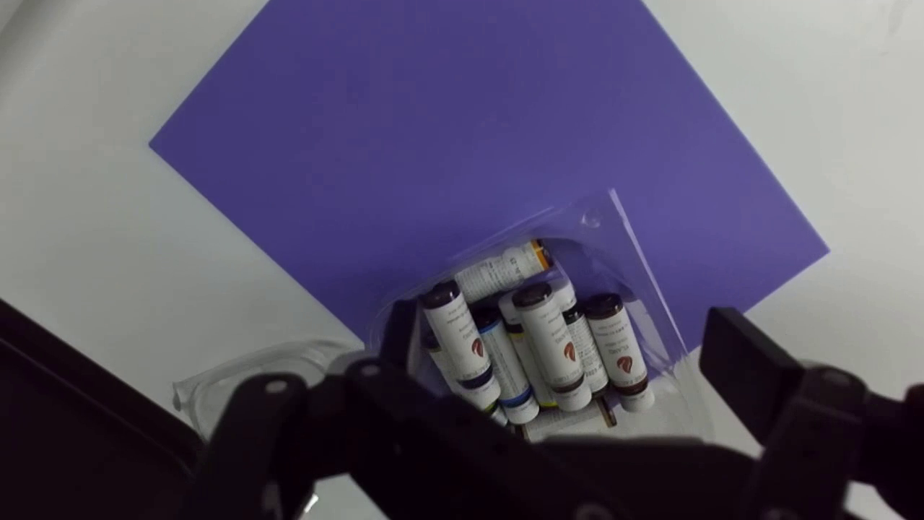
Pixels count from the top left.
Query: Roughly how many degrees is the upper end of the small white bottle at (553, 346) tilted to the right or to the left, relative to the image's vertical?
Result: 22 degrees left
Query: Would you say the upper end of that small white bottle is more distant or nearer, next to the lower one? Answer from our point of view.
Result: nearer
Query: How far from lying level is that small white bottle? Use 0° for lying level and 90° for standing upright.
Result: 1 degree
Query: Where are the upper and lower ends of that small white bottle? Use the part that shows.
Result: (529, 286) and (579, 409)
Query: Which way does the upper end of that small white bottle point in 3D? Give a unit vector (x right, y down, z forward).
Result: (-0.39, -0.88, -0.29)
